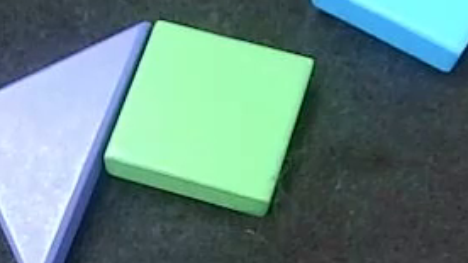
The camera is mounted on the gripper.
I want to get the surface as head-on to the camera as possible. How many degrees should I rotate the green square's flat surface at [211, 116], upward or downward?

Turn it downward by 25°.

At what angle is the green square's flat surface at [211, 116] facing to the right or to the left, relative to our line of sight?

To the right by 3°.

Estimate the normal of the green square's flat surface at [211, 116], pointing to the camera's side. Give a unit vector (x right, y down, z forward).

x=0.08, y=-0.41, z=-0.91

